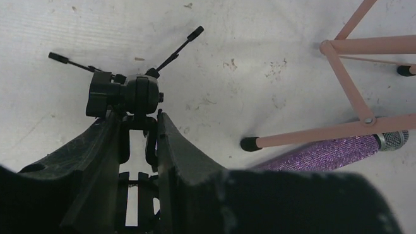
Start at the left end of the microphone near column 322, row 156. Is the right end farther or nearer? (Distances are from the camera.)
farther
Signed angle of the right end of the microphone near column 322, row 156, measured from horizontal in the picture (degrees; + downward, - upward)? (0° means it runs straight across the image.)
-11
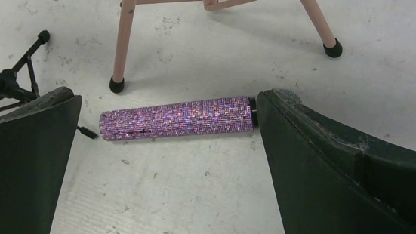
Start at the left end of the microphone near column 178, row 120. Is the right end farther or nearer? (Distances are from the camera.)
nearer
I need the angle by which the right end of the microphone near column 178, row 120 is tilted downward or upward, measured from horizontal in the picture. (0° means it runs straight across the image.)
upward by 5°
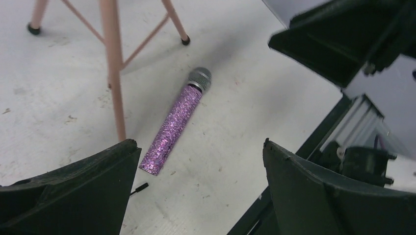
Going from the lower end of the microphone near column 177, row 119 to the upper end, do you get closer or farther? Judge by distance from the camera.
farther
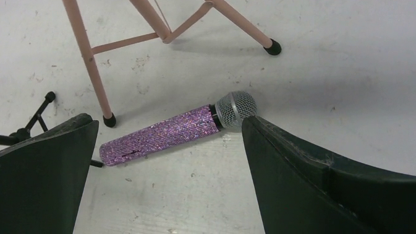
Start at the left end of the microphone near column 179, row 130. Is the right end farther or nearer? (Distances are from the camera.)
nearer
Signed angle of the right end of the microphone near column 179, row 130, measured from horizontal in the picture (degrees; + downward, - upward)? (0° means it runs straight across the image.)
-20
